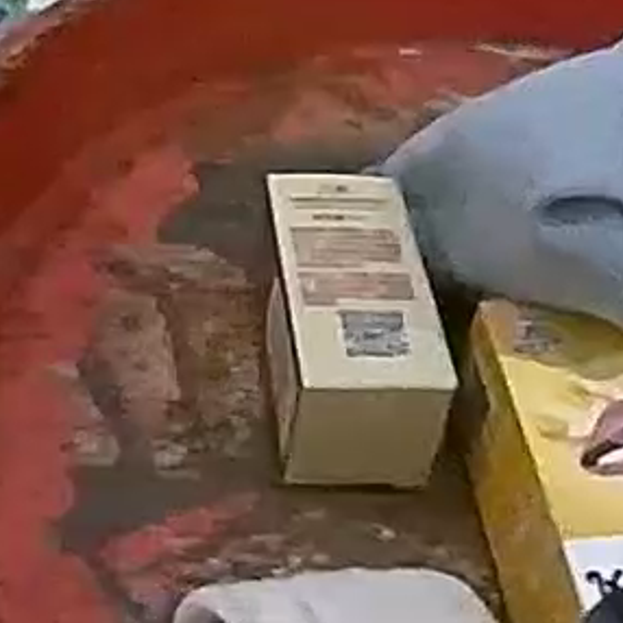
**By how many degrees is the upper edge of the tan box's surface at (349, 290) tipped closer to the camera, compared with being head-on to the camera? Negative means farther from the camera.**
-47

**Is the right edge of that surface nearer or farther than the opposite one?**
farther

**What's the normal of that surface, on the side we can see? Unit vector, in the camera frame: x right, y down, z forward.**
[0.12, -0.72, -0.69]

